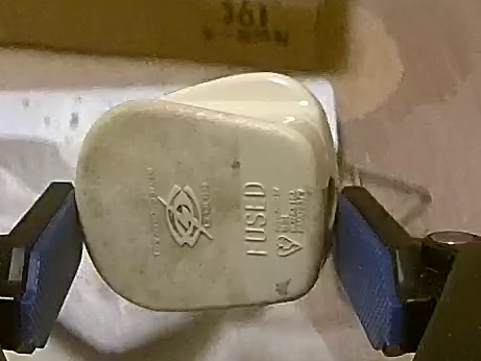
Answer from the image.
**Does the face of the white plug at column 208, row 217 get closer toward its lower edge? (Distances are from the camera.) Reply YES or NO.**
NO

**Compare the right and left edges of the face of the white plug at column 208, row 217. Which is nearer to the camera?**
The right edge

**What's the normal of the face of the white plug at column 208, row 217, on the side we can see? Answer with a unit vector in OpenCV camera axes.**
x=-0.15, y=0.29, z=-0.95

